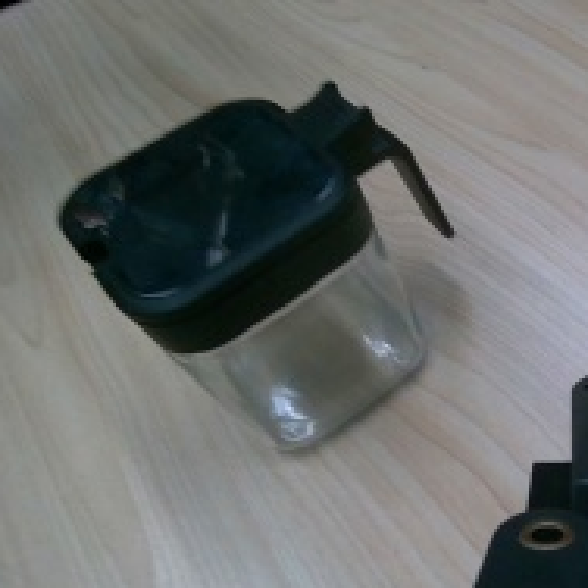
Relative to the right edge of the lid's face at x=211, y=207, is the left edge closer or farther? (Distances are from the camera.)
farther

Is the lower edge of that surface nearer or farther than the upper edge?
nearer

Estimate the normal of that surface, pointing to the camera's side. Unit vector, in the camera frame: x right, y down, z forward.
x=-0.36, y=-0.63, z=-0.69

